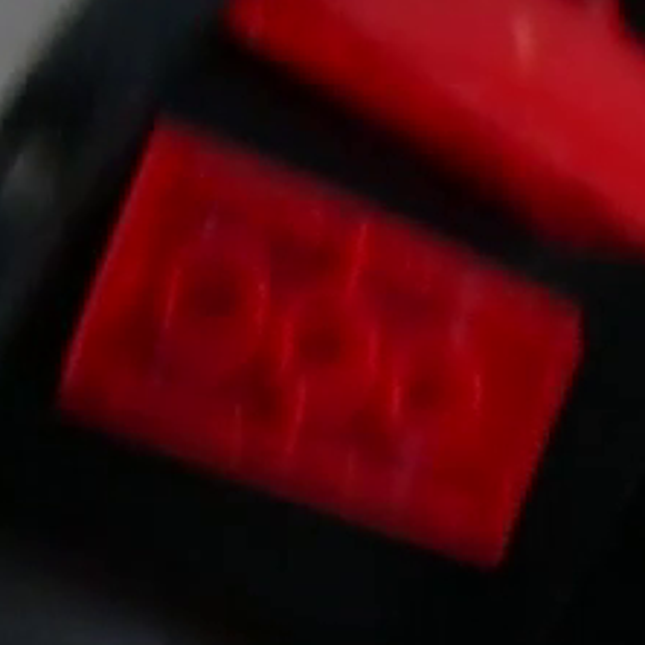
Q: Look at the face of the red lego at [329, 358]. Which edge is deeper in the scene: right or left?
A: right
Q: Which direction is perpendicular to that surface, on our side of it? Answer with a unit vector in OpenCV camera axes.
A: [0.23, 0.09, -0.97]
